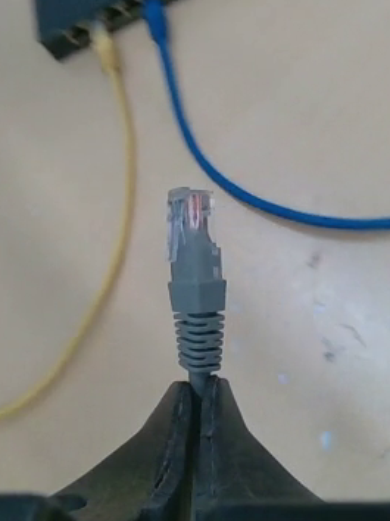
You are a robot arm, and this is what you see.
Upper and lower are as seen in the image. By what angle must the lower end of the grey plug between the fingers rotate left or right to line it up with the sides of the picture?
turn it 5 degrees left

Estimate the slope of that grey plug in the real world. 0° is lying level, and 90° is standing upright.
21 degrees

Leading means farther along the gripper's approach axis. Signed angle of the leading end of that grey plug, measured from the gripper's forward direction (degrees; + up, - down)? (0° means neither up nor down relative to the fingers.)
45

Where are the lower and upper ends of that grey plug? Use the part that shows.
(205, 393) and (185, 187)

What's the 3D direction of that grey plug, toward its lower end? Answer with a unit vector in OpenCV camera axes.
(0.09, 1.00, -0.02)

